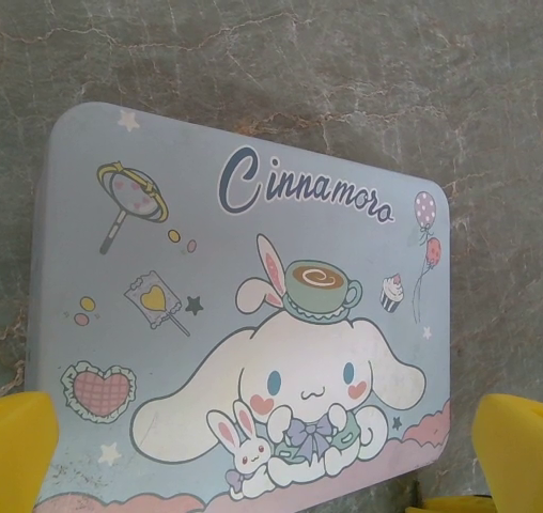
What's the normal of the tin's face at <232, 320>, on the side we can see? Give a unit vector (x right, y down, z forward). [0.57, -0.04, -0.82]
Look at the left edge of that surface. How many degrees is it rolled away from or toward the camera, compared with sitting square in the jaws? Toward the camera by 34°
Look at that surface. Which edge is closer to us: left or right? The left edge
